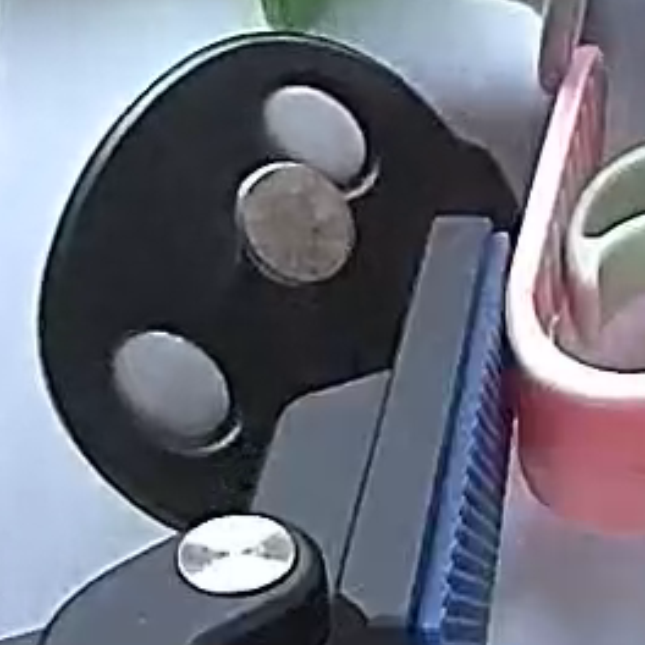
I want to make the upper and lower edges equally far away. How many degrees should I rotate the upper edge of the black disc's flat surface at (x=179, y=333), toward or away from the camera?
Turn it away from the camera by 2 degrees

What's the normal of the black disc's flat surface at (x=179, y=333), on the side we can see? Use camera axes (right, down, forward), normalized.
[0.07, 0.02, -1.00]

